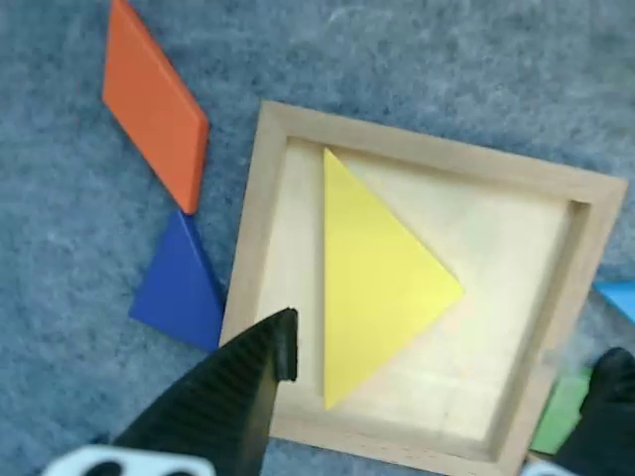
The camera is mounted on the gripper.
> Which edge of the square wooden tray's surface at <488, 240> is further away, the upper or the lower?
Lower.
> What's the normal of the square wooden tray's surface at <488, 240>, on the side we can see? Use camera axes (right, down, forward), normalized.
x=-0.16, y=0.24, z=-0.96
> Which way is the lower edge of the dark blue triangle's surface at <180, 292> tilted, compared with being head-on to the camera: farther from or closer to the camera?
Farther.
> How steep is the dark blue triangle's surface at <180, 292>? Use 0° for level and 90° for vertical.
2°.
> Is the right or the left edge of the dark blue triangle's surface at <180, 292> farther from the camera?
Left.
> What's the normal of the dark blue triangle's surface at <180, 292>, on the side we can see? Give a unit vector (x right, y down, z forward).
x=-0.11, y=0.23, z=-0.97
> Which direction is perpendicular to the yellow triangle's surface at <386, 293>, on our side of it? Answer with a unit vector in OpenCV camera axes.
x=-0.13, y=0.20, z=-0.97
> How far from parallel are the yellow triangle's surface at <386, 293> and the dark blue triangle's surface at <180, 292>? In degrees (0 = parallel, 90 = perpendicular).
2°.
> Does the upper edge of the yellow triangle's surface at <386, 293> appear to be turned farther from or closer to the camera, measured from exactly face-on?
Closer.
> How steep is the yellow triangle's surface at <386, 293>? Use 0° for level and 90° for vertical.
1°.
